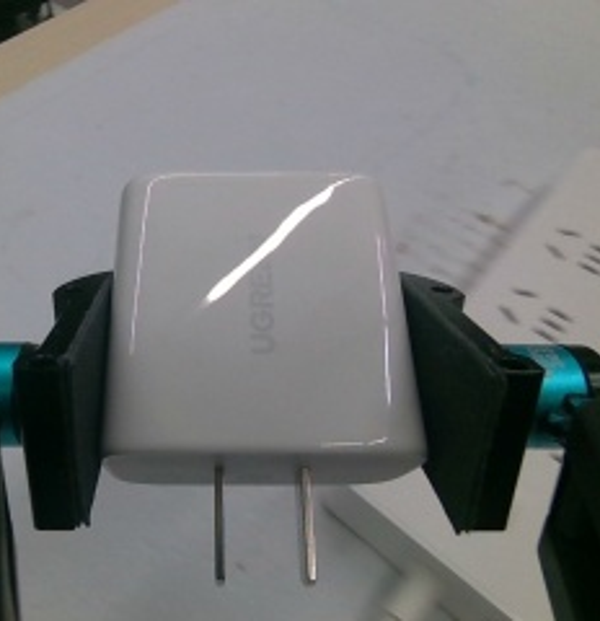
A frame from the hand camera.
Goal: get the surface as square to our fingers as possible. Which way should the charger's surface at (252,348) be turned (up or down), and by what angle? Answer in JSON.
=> {"turn": "down", "degrees": 40}
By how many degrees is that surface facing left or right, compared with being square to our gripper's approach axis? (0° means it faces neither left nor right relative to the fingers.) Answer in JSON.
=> {"direction": "left", "degrees": 6}
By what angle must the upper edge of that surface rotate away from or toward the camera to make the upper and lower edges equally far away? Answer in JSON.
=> {"turn": "toward", "degrees": 18}
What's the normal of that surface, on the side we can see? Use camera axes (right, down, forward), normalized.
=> [0.08, -0.38, -0.92]
